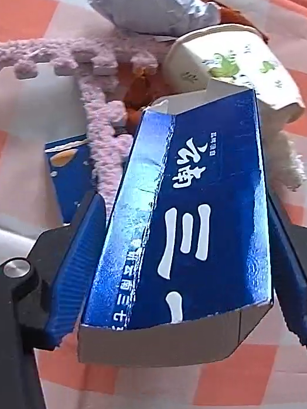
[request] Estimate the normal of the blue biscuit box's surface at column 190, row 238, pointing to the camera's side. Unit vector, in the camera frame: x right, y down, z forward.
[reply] [-0.27, -0.64, -0.72]
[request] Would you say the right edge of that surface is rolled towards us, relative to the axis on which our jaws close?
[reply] Yes.
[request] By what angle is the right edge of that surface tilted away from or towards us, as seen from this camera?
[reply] Towards by 14°.
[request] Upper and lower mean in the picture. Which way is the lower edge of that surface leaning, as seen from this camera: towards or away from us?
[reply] Towards.
